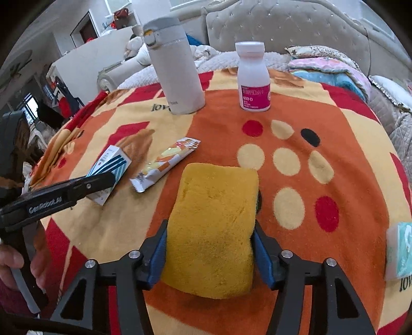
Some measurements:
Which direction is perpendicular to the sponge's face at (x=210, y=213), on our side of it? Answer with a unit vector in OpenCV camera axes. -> x=-0.13, y=-0.64, z=-0.76
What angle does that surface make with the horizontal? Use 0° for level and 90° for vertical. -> 5°.
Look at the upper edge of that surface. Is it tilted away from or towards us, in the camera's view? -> Away.
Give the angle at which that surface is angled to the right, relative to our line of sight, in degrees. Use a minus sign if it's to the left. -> -6
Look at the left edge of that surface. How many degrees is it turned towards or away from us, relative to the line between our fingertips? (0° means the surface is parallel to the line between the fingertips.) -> 7° away.
